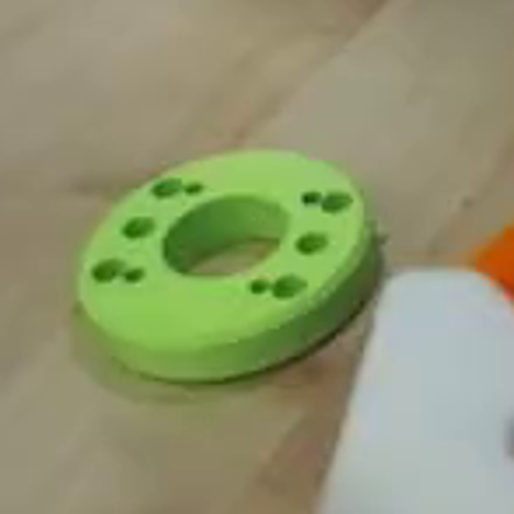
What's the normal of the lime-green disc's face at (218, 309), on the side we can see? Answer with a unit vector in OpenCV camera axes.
(-0.23, -0.72, -0.65)
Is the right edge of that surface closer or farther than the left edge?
Closer.
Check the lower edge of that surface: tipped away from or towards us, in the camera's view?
Towards us.
